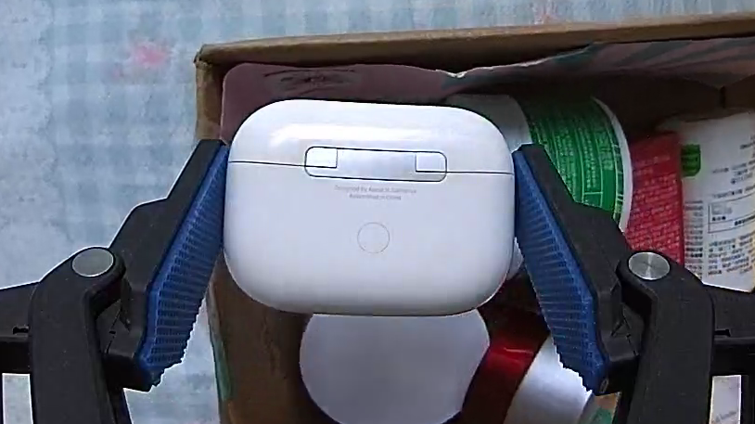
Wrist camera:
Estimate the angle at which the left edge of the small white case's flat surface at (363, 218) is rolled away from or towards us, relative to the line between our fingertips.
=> away by 3 degrees
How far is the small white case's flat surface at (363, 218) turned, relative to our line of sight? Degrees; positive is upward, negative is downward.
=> -2
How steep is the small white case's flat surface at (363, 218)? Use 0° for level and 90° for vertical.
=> 10 degrees
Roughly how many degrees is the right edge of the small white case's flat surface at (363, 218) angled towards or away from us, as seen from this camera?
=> towards by 3 degrees
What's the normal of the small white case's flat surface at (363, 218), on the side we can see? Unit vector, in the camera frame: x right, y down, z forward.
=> (-0.03, 0.03, -1.00)
